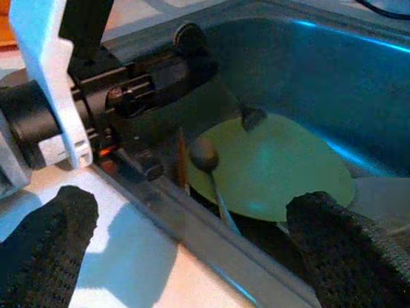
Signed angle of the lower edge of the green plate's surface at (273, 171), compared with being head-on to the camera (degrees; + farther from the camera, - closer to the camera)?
-44
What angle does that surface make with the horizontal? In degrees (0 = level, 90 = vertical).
2 degrees
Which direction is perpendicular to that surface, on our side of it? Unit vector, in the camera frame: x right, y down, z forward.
(0.06, -0.72, -0.70)
